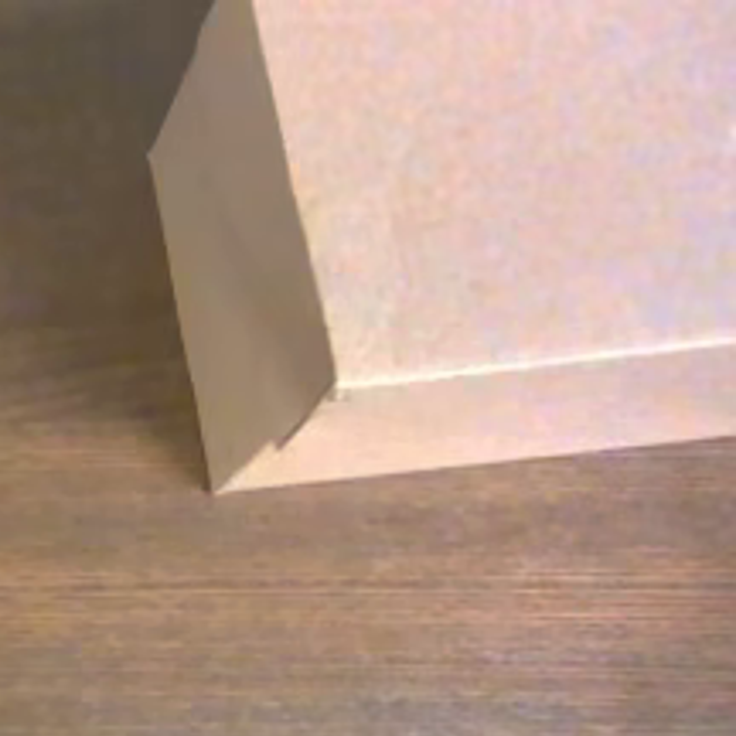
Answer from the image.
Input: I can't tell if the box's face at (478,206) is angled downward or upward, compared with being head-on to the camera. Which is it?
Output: up
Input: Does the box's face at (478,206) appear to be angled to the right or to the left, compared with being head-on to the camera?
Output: right
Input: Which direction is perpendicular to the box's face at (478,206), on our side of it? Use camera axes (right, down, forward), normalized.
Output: (0.31, -0.41, -0.86)
